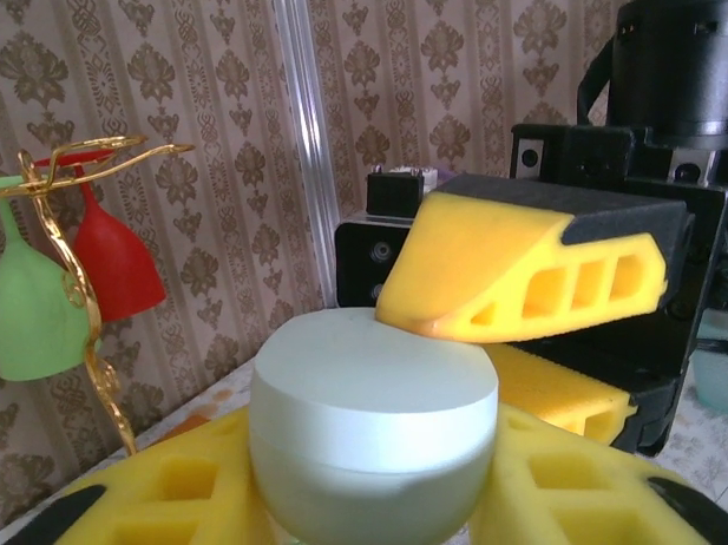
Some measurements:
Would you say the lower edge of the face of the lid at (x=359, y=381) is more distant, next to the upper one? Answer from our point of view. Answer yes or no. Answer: No.
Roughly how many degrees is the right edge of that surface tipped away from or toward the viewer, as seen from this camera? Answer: Away by 7 deg.
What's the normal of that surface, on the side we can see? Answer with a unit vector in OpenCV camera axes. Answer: (0.06, -0.97, -0.24)
